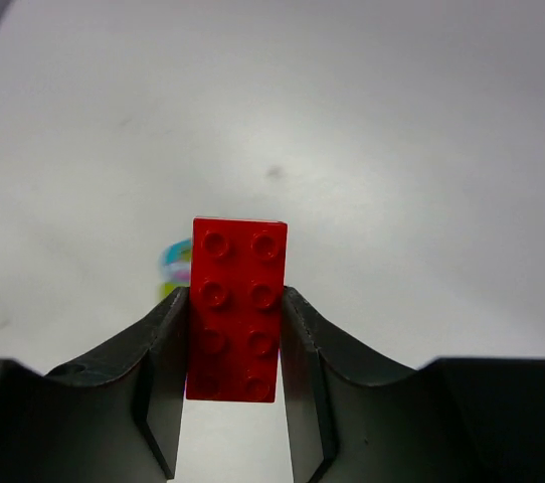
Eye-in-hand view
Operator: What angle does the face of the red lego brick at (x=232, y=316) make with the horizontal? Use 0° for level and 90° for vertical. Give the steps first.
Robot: Normal (right, down, forward): [0.11, 0.05, -0.99]
Up: [-0.21, -0.18, -0.96]
Result: 23 deg.
